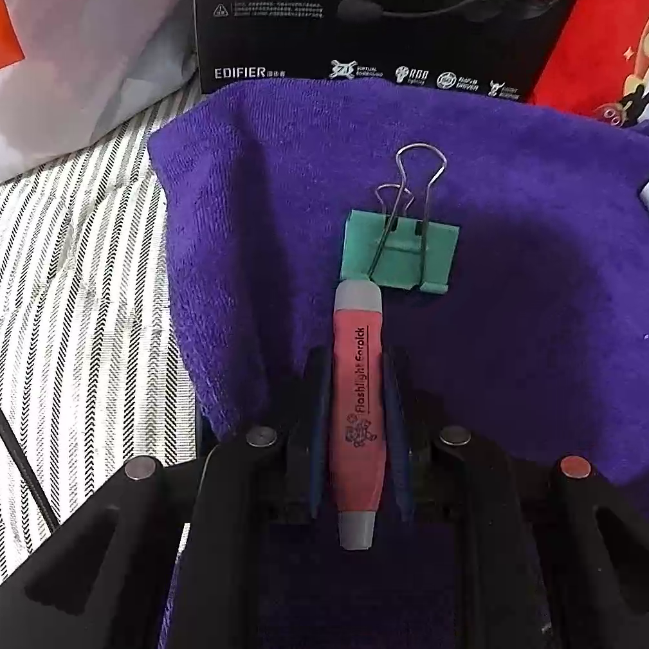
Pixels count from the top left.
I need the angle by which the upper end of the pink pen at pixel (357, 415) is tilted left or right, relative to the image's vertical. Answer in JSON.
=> {"direction": "left", "degrees": 1}
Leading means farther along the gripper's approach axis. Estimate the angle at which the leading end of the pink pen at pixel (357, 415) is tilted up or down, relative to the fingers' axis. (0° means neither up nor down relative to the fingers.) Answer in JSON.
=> {"direction": "up", "degrees": 40}
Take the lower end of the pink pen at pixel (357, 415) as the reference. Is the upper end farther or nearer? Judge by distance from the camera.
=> Farther.
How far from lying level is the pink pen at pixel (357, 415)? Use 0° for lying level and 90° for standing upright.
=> 3°.
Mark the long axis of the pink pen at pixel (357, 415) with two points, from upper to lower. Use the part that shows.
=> (355, 280) and (358, 549)
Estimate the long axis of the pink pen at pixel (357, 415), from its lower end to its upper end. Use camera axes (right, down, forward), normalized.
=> (0.03, -0.90, 0.43)
